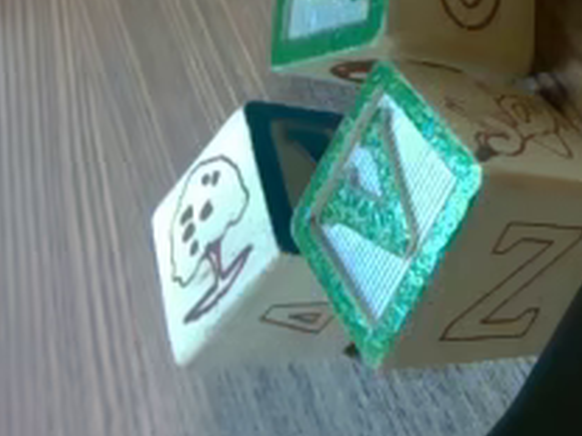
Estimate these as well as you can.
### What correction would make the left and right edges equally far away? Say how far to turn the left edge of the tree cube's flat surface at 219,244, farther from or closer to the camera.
turn it 62 degrees closer to the camera

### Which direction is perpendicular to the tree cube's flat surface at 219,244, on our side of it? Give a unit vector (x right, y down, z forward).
[-0.85, -0.07, -0.52]

